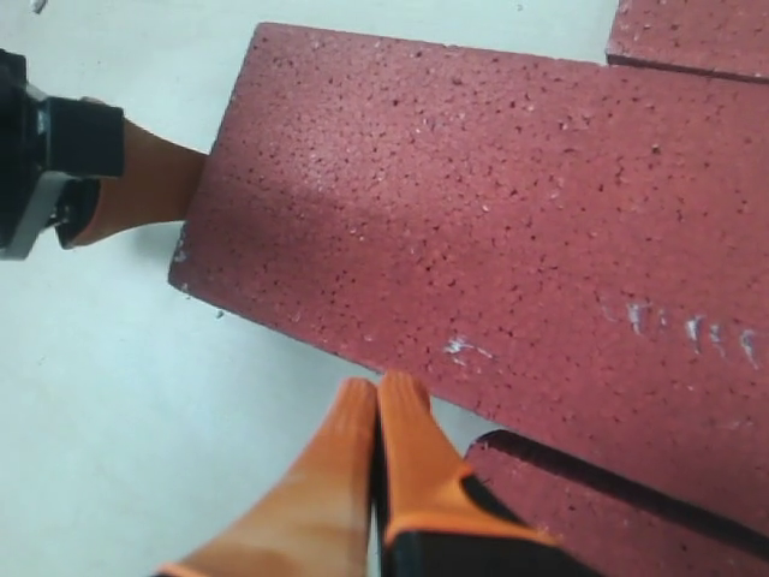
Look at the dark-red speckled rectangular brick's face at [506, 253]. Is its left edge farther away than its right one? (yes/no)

Yes.

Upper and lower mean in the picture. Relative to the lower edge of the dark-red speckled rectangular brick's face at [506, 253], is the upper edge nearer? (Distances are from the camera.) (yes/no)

No.

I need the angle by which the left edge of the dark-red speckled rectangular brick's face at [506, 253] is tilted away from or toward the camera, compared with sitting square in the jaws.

Away from the camera by 25 deg.

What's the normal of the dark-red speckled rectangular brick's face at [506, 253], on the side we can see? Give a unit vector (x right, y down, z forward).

x=-0.40, y=-0.10, z=-0.91

